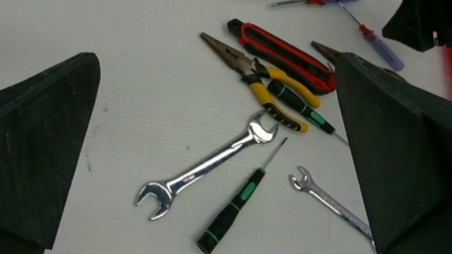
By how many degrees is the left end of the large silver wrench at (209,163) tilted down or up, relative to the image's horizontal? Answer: 34° down
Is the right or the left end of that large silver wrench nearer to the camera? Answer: the left end
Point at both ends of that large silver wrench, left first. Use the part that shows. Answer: (139,211) and (274,119)
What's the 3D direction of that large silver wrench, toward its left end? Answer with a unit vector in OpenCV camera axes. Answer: [-0.78, 0.49, -0.39]
